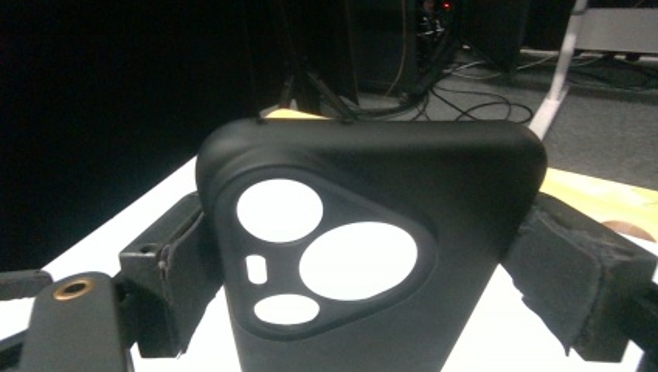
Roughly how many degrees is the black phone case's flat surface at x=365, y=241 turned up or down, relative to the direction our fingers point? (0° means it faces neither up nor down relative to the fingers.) 12 deg down.
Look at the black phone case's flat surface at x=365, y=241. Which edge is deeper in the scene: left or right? Right.
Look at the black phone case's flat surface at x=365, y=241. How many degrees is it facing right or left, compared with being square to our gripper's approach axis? 5 deg right.
